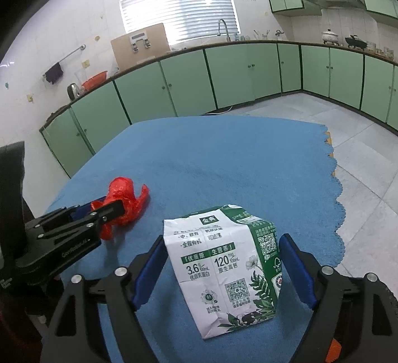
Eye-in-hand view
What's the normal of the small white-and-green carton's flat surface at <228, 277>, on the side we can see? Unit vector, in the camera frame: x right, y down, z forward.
[0.01, -0.31, -0.95]
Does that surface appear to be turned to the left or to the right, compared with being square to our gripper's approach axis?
Right
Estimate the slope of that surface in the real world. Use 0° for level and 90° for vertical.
34°
